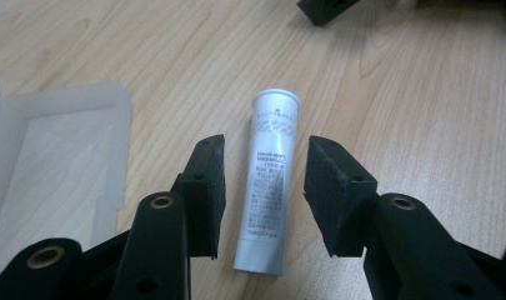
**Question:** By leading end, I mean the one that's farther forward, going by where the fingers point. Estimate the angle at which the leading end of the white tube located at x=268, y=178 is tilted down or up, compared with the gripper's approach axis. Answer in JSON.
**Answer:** {"direction": "up", "degrees": 47}

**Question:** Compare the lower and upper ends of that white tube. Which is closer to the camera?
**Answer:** lower

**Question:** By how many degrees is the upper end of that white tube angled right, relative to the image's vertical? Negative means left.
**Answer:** 4

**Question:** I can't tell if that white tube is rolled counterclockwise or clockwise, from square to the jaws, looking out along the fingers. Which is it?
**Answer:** clockwise

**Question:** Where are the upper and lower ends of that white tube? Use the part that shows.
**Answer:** x=275, y=88 and x=261, y=273

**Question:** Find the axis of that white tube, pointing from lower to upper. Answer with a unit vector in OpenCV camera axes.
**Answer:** x=0.10, y=-0.90, z=0.42

